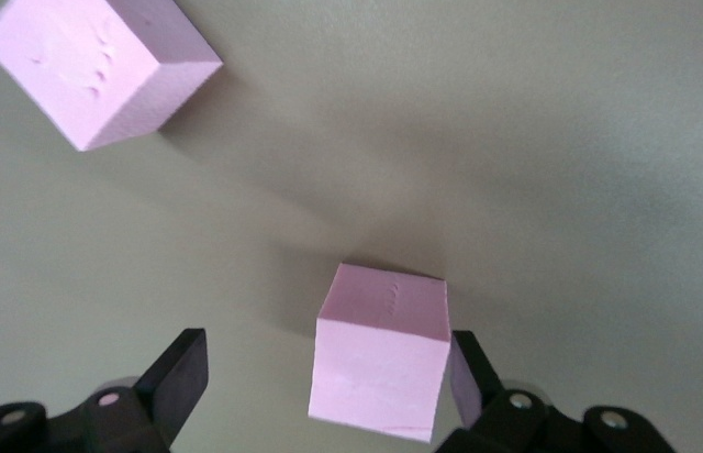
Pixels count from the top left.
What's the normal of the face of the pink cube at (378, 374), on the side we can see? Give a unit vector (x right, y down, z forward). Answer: (-0.17, 0.34, -0.92)
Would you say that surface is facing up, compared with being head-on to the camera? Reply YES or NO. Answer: NO
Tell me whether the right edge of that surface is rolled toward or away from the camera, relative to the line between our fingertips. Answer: Toward
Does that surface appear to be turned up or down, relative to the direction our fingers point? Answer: Down
